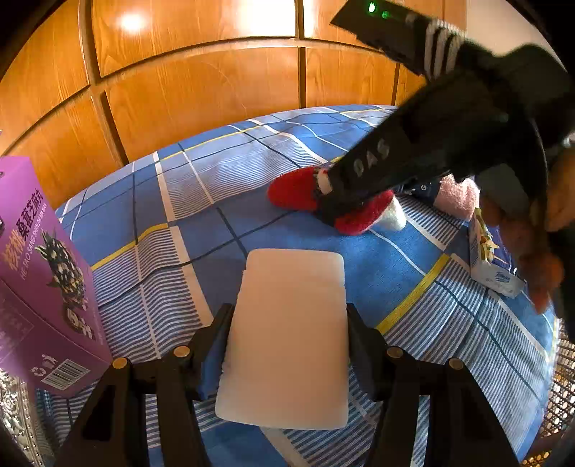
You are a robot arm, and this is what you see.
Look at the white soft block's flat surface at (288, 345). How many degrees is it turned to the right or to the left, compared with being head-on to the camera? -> 1° to the left
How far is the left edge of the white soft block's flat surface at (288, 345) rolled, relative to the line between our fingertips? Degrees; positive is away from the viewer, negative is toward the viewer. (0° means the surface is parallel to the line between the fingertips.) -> 2
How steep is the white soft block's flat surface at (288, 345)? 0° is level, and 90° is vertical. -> 1°
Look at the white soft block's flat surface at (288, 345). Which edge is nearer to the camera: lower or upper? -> The lower edge
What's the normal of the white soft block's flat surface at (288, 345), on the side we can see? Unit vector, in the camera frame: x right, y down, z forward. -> (-0.02, -0.69, -0.72)
